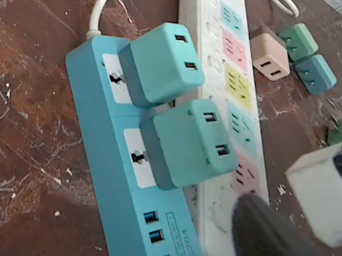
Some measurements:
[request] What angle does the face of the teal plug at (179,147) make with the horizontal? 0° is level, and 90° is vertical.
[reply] 89°
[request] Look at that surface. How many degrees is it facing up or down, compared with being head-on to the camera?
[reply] 12° down
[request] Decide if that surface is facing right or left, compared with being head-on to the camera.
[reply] left
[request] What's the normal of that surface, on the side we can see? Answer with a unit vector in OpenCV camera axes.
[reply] [-0.56, 0.14, -0.82]
